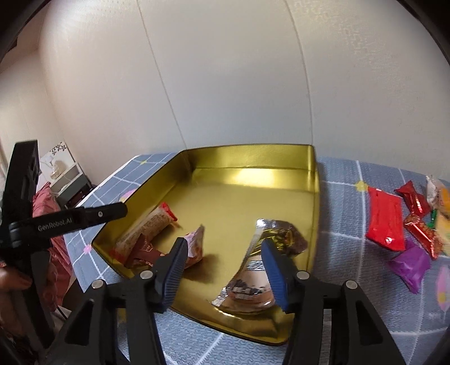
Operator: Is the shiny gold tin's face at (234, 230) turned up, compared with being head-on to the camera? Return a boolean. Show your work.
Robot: Normal (right, down, forward): x=-0.26, y=-0.80, z=-0.54
Result: True
